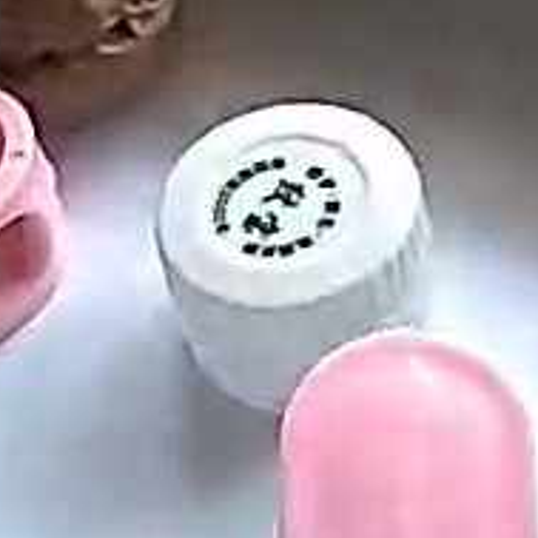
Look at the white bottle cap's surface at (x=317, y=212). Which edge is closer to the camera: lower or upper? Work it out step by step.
Normal (right, down, forward): x=-0.16, y=-0.60, z=-0.78
Result: the lower edge
